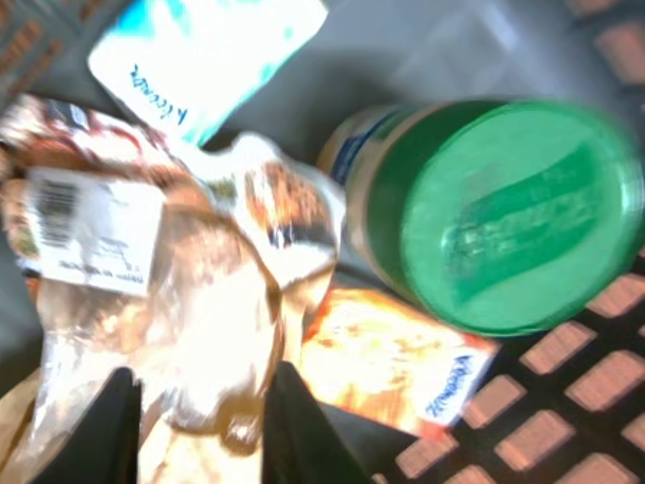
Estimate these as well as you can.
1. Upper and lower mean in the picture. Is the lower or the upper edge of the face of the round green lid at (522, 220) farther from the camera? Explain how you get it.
Normal (right, down, forward): [0.24, 0.26, -0.94]
Result: the lower edge
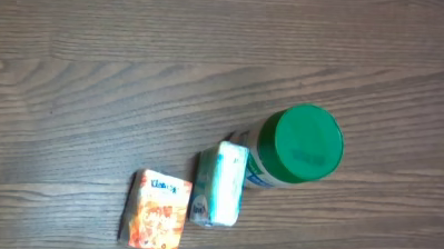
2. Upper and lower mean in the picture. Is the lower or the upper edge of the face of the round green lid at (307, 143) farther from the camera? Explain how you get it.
Normal (right, down, forward): [0.48, -0.24, -0.84]
Result: the upper edge
